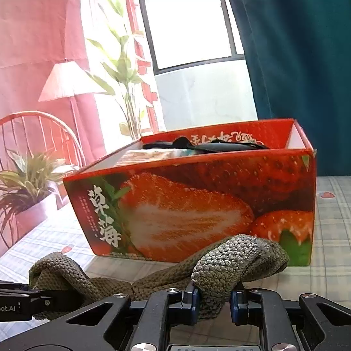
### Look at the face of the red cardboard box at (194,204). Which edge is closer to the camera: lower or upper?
The upper edge

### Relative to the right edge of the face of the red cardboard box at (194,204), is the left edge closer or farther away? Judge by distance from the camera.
Farther away

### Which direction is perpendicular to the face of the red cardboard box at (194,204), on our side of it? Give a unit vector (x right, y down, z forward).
[-0.38, 0.35, -0.86]

